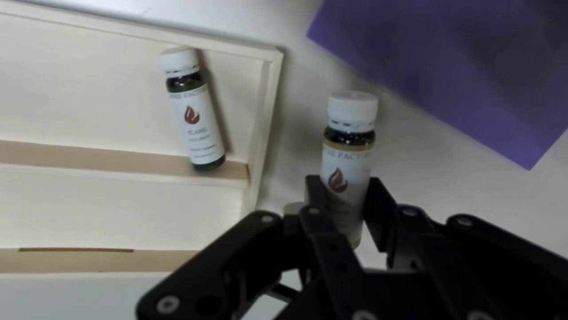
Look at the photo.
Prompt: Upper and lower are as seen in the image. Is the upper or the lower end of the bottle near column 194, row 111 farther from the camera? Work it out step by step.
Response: Ends: upper column 175, row 48; lower column 211, row 169
Axis, lower to upper (right, down, forward): [-0.15, -0.88, -0.45]
Result: Lower

